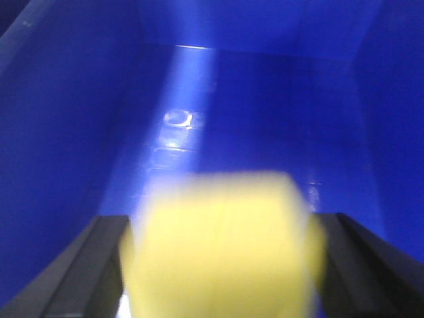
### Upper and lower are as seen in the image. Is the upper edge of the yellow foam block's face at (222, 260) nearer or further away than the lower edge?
Further away.

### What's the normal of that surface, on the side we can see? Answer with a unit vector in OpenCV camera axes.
x=-0.01, y=-0.74, z=-0.67

